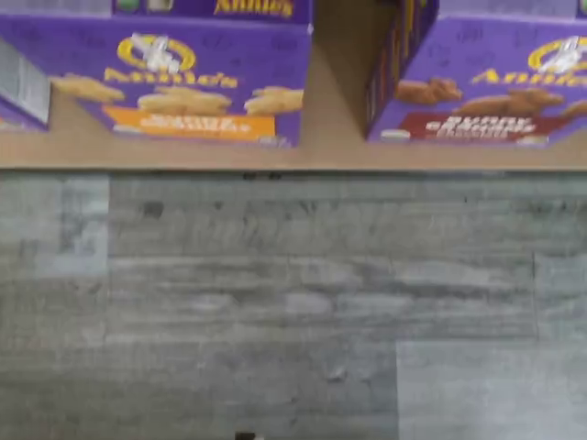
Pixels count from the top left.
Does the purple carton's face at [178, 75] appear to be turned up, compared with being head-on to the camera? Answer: no
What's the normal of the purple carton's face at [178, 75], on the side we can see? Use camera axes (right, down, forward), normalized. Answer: x=-0.03, y=0.99, z=-0.12
